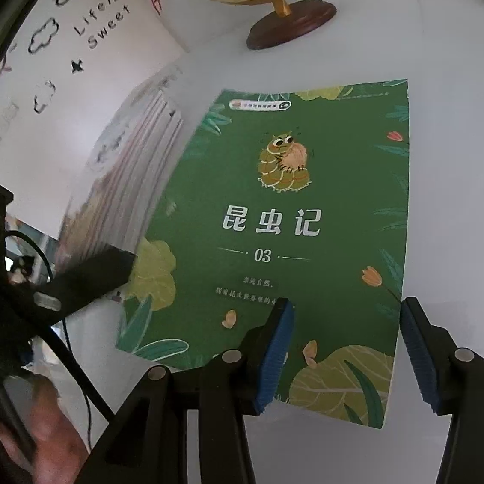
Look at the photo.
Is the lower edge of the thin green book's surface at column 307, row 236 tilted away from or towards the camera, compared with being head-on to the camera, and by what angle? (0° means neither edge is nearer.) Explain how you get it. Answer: Normal (right, down, forward): (-0.51, -0.36, -0.79)
Result: Towards the camera by 23°
